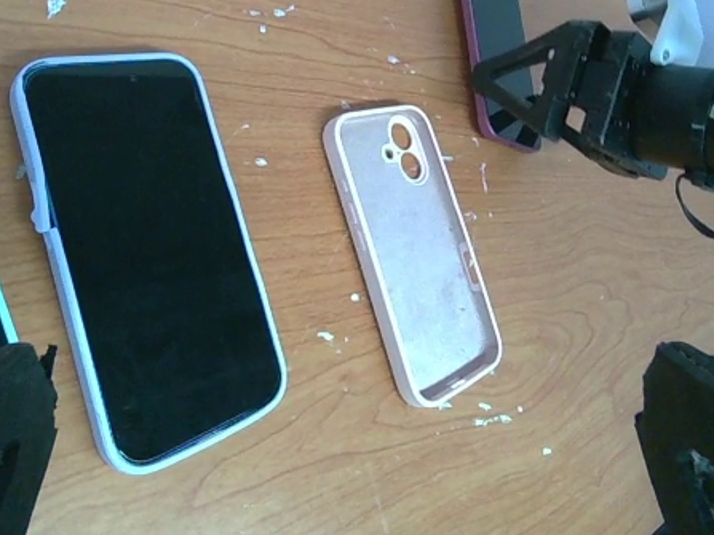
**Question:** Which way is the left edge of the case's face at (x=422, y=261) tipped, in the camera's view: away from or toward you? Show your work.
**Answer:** Normal (right, down, forward): [0.65, -0.17, -0.74]
Result: toward

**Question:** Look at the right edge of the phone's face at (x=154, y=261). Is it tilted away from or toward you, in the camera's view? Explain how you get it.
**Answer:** Normal (right, down, forward): [0.64, -0.15, -0.75]
Result: away

